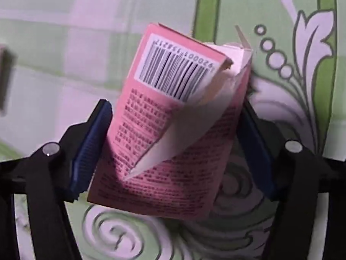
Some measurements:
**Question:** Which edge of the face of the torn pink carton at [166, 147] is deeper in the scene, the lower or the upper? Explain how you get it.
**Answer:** Normal (right, down, forward): (0.14, 0.46, -0.88)
Result: lower

